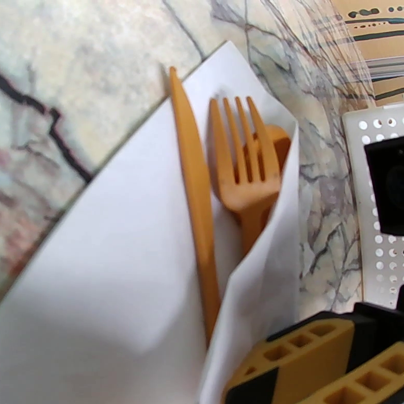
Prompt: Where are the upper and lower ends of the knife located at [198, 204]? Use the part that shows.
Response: [177, 66] and [217, 345]

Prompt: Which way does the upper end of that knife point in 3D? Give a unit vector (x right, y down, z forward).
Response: [-0.14, -0.99, -0.03]

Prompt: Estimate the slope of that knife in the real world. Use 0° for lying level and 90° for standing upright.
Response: 1 degree

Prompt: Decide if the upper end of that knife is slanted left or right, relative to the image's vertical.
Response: left

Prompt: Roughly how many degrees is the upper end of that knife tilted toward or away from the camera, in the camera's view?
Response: 3 degrees toward

